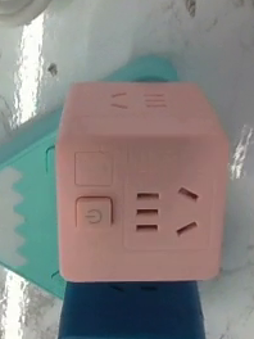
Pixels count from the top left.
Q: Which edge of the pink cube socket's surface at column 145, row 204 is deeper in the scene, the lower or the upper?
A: The lower edge
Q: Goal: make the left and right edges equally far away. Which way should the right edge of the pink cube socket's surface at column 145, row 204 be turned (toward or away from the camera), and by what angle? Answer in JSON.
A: {"turn": "toward", "degrees": 4}
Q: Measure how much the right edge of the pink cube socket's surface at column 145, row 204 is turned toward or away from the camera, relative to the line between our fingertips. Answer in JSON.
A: {"direction": "away", "degrees": 2}
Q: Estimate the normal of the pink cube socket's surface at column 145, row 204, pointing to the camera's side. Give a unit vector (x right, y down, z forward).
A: x=0.03, y=0.42, z=-0.91
